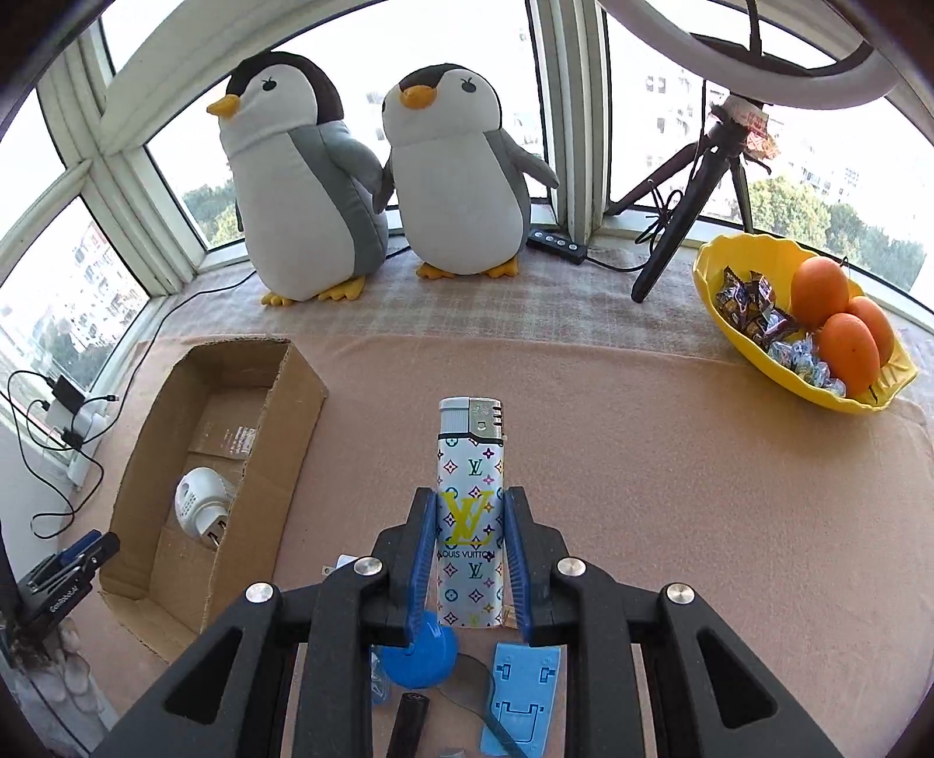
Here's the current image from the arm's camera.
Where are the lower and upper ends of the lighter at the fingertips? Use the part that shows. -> <471, 627> and <469, 397>
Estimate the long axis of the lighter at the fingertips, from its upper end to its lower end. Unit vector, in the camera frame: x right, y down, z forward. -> [0.01, 0.96, -0.28]
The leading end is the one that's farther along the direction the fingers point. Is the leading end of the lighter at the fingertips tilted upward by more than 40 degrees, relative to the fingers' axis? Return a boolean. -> true
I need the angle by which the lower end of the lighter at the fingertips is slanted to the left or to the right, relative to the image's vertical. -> 1 degree right
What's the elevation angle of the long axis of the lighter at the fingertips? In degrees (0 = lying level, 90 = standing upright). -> 21 degrees
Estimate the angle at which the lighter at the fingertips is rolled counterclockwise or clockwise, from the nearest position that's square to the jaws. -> 1 degree CCW
